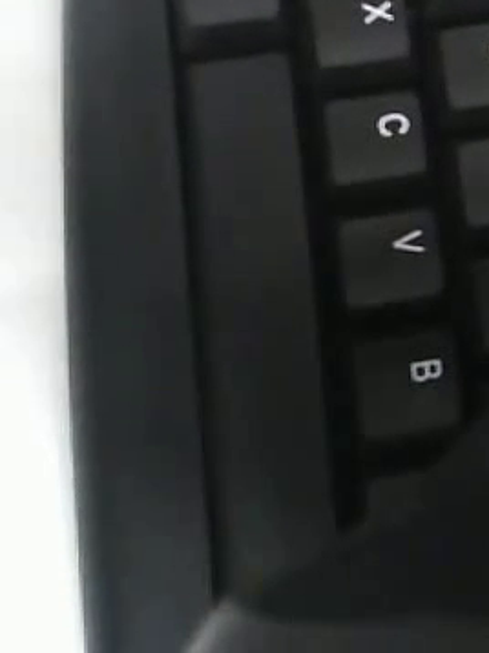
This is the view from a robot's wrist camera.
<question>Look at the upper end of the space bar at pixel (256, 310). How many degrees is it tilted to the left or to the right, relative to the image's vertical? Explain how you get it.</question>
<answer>Ends: upper (233, 56); lower (279, 580)
Result: 5 degrees to the left.</answer>
